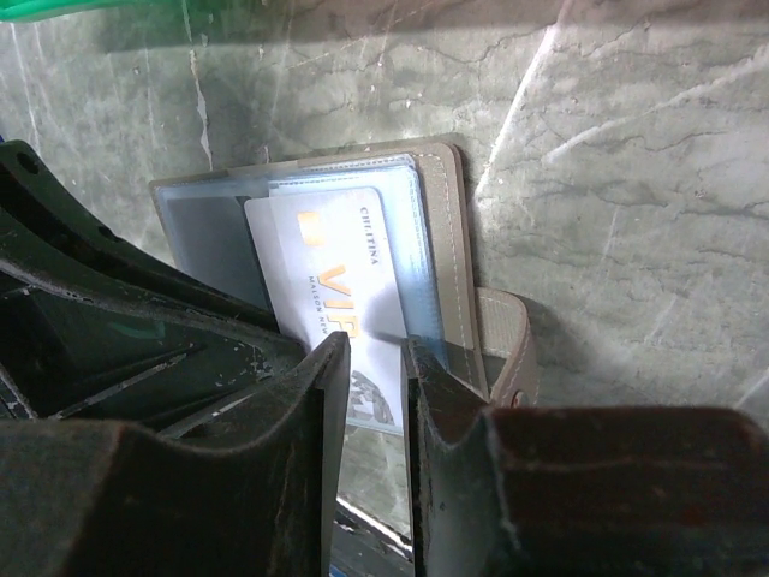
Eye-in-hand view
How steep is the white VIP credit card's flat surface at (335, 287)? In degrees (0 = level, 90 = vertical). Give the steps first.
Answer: Normal (right, down, forward): [-0.50, 0.40, -0.77]
Up: [-0.61, 0.36, -0.71]
Result: 7 degrees
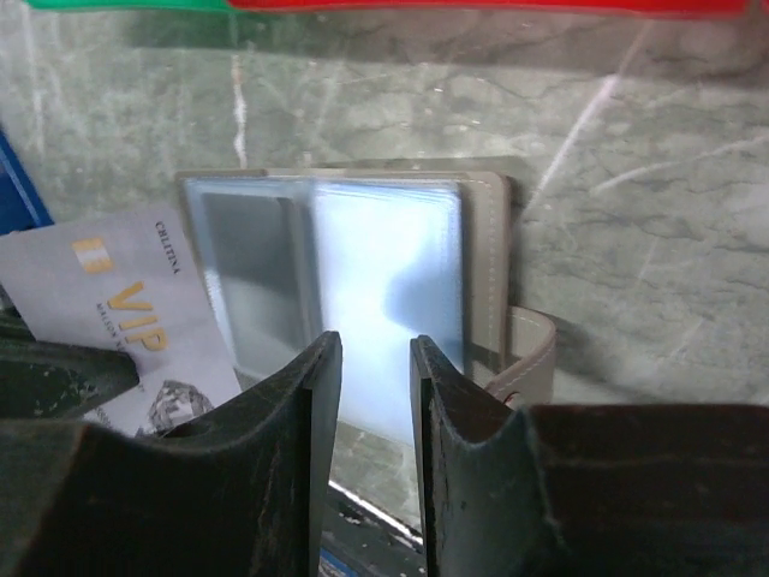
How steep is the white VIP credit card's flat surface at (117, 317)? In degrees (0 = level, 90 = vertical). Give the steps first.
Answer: Normal (right, down, forward): [0.46, 0.30, -0.84]
Up: [-0.57, 0.35, -0.74]
Result: 62 degrees
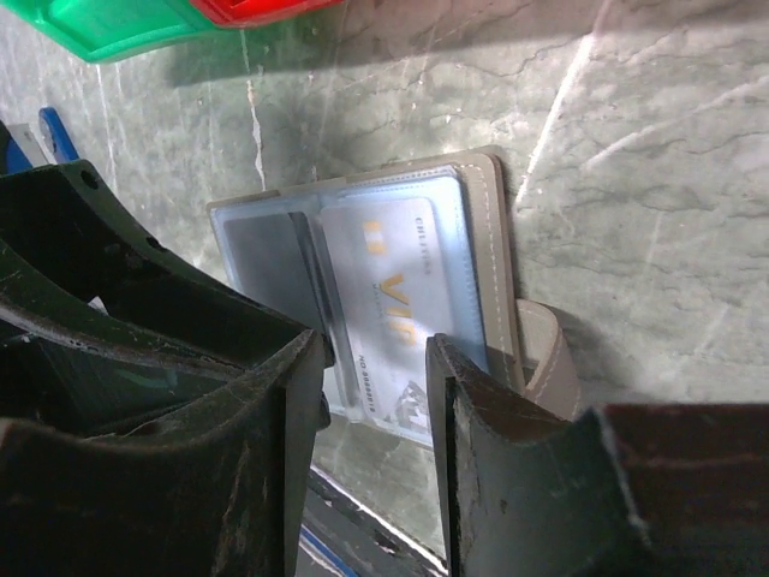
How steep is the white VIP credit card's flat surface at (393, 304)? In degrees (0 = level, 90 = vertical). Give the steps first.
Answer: Normal (right, down, forward): [-0.67, 0.33, -0.66]
Up: [-0.69, 0.31, -0.66]
Result: 1 degree
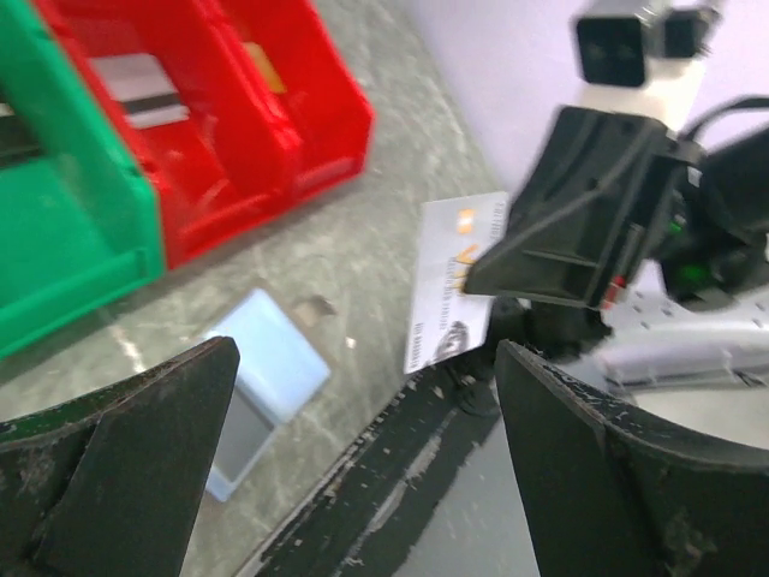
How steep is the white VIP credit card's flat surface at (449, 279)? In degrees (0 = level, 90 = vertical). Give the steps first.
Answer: Normal (right, down, forward): [0.60, 0.36, -0.71]
Up: [0.67, -0.28, -0.69]
Result: 37 degrees
